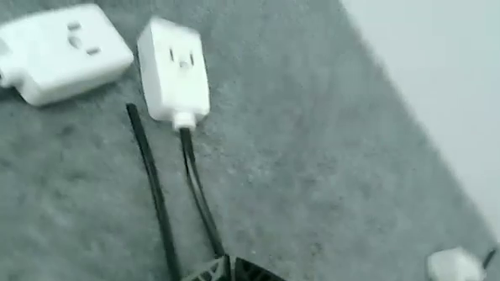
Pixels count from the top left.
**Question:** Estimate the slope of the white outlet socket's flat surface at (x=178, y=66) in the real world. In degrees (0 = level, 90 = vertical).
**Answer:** 4 deg

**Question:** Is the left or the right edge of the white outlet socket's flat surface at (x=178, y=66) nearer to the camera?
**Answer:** the left edge

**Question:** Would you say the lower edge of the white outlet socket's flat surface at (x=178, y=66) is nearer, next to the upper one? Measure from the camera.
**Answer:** yes

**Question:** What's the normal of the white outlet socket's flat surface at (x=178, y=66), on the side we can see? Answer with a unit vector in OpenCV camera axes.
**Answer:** x=0.60, y=-0.37, z=-0.70

